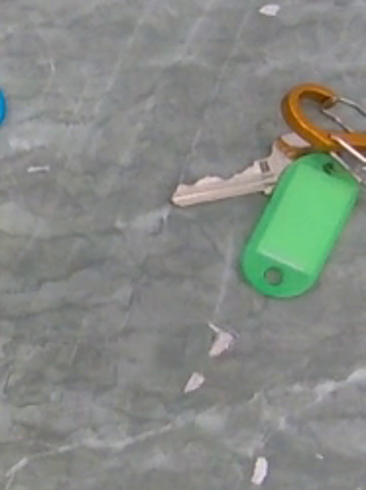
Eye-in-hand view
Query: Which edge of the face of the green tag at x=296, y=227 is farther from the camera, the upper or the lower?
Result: upper
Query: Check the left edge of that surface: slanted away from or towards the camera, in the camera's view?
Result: towards
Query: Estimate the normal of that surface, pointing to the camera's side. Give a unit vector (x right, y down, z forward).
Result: [0.29, -0.24, -0.93]
